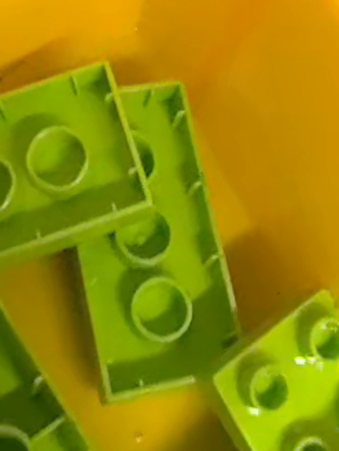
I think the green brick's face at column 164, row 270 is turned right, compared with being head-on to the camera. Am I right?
yep
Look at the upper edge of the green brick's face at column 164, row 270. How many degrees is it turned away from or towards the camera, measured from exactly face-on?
14° away
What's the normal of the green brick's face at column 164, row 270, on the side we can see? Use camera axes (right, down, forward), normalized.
x=0.20, y=-0.28, z=-0.94
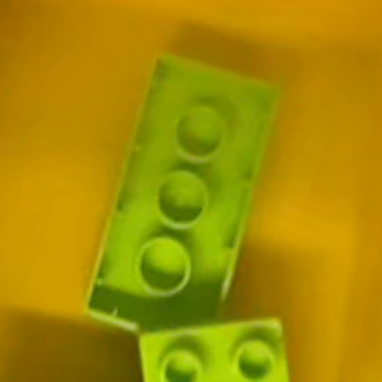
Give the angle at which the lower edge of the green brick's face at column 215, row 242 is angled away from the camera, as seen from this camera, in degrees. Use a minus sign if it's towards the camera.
-7
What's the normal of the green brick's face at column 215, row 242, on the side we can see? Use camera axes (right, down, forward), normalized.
x=0.07, y=-0.16, z=-0.98
